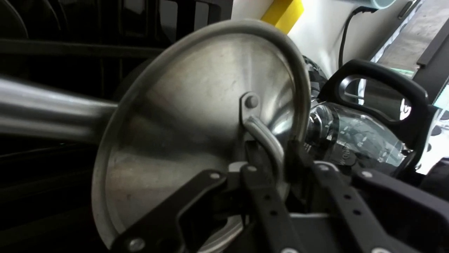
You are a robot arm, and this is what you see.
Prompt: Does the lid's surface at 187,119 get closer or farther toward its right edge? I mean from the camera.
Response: farther

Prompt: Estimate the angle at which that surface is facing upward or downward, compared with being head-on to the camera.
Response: 22° down

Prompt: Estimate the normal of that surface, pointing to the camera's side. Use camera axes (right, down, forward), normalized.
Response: (0.58, 0.36, -0.73)

